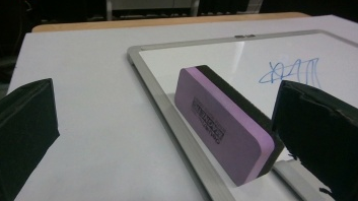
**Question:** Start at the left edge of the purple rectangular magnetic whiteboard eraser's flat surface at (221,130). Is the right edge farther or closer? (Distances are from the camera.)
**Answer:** Closer

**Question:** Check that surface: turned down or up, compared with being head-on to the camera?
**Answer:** Down

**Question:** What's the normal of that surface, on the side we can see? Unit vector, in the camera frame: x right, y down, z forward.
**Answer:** [-0.85, 0.17, -0.50]

